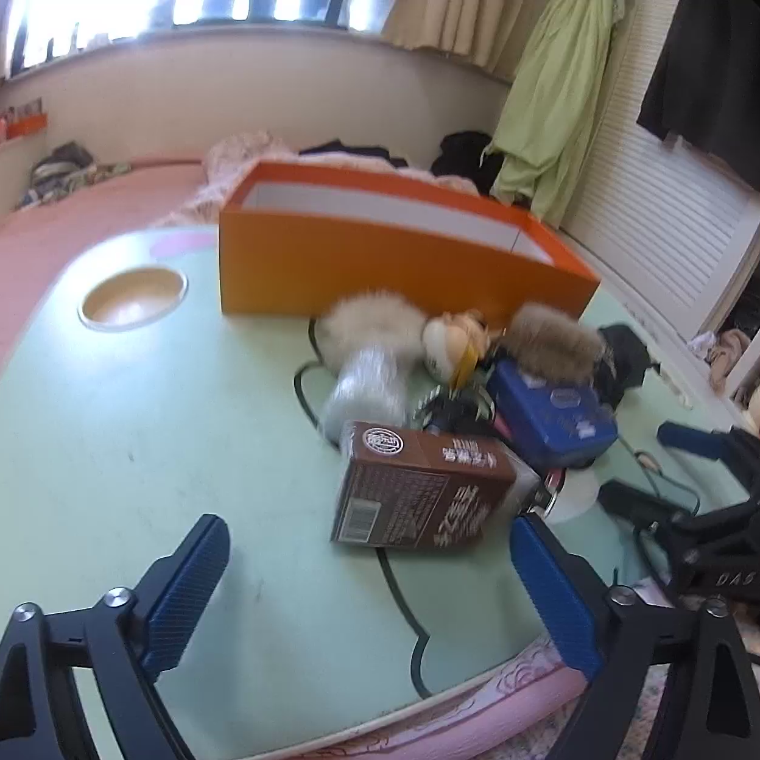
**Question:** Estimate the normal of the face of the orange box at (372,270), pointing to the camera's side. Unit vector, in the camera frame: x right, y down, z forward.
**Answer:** [0.18, 0.71, -0.68]

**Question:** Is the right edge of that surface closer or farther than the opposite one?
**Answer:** Farther

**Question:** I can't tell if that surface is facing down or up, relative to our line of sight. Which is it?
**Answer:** Down

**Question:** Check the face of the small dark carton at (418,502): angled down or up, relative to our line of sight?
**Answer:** Down

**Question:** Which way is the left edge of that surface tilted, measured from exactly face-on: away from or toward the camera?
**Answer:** Toward the camera

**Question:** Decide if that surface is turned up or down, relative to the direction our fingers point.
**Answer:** Down

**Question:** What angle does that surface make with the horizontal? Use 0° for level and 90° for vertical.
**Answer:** 75°

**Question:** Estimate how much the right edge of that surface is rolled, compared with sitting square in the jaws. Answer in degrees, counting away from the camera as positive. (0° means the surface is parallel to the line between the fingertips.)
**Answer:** 3

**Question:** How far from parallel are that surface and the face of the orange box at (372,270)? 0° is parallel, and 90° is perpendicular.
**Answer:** 19°

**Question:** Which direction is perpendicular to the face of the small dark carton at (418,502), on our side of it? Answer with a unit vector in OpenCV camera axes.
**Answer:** [0.09, 0.47, -0.88]

